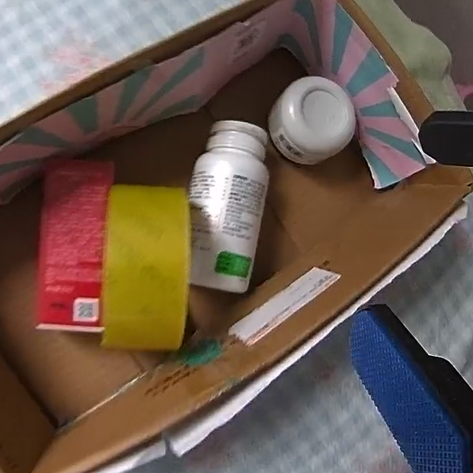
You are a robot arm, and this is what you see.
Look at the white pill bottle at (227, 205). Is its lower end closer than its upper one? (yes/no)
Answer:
Yes.
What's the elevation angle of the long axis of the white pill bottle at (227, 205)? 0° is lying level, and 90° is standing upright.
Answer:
5 degrees.
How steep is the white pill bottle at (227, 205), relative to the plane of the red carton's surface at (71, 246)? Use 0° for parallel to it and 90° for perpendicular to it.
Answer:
2 degrees.
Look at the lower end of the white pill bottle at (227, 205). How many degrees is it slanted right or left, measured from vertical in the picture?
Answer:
Left by 6 degrees.
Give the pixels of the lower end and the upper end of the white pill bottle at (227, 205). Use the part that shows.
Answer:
(218, 290) and (235, 120)
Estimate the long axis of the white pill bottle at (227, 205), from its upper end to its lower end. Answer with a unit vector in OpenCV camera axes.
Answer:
x=-0.10, y=0.98, z=-0.18
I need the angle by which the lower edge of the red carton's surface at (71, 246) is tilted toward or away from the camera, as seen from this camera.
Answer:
Toward by 5 degrees.
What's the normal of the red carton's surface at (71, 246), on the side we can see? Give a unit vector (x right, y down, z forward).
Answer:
x=0.24, y=-0.11, z=-0.97
